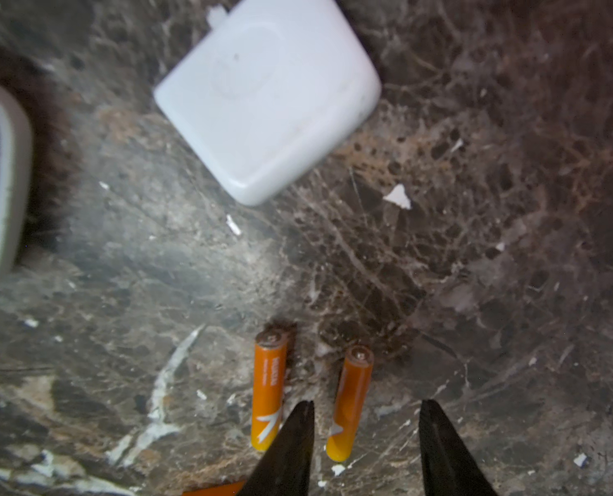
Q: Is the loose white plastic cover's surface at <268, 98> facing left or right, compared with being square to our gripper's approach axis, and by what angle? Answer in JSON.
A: {"direction": "right", "degrees": 1}
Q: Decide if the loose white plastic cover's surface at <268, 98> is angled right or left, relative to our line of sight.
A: left
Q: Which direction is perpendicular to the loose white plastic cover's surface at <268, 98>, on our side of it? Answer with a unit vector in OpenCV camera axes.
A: (-0.17, 0.25, -0.95)
